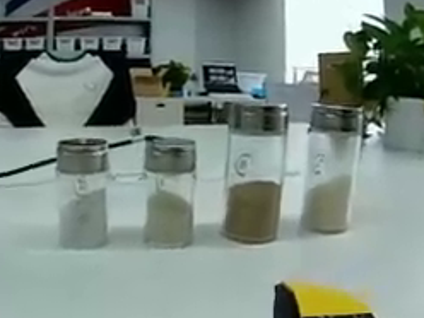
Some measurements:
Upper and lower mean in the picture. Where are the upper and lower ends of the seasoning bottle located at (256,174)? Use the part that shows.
(262,104) and (246,243)
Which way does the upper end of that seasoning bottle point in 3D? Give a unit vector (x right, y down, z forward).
[0.08, -0.98, -0.18]
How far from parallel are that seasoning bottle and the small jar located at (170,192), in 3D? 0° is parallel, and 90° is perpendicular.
4 degrees
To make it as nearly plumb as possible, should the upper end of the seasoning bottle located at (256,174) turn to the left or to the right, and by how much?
turn it left by 2 degrees
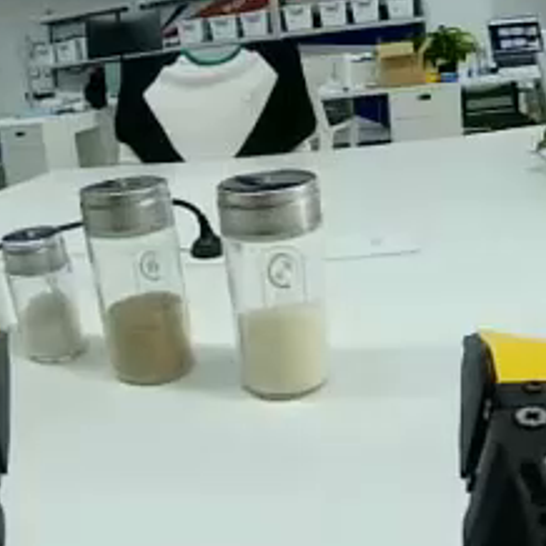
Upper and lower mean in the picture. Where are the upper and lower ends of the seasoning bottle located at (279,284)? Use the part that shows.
(266,171) and (291,397)
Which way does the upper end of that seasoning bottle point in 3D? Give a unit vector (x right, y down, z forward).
[-0.11, -0.93, -0.35]
